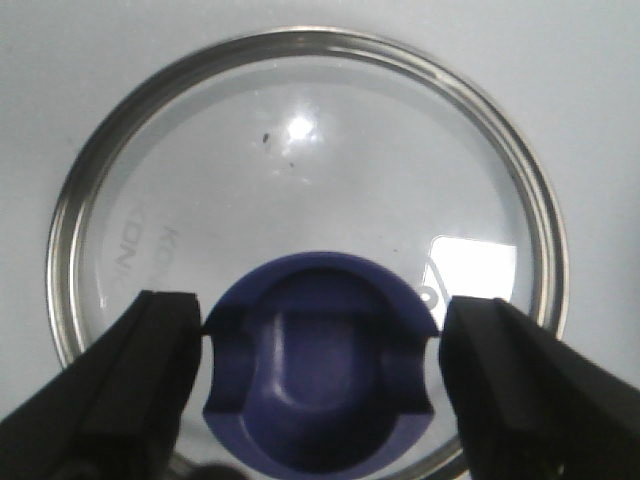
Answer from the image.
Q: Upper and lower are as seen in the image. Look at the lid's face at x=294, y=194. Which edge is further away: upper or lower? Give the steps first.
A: Normal (right, down, forward): [0.05, 0.28, -0.96]
Result: the lower edge
